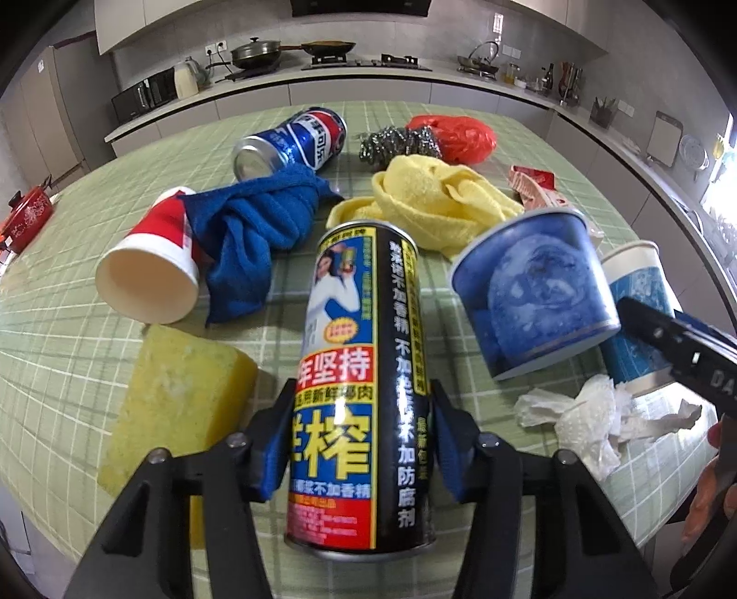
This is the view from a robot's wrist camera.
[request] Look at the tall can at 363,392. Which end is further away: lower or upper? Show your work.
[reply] Ends: lower 362,561; upper 363,220
Axis, upper to lower (right, down, forward): (0.01, 0.85, -0.53)
Result: the upper end
